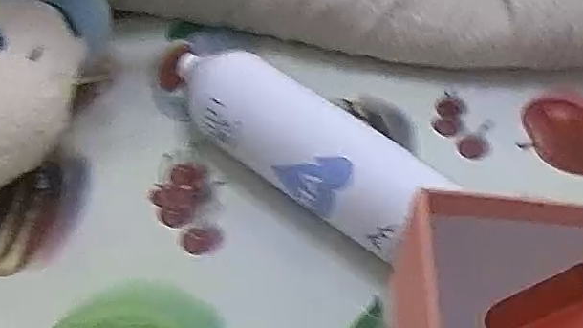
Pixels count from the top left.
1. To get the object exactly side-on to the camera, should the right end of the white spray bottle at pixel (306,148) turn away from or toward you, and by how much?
Turn it away from me by 25 degrees.
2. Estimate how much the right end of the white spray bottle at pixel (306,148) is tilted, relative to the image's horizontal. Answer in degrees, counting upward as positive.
-33
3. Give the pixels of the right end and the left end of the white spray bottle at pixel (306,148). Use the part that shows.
(431,229) and (183,67)
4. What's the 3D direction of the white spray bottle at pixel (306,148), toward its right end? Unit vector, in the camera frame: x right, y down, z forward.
[0.76, 0.50, -0.41]
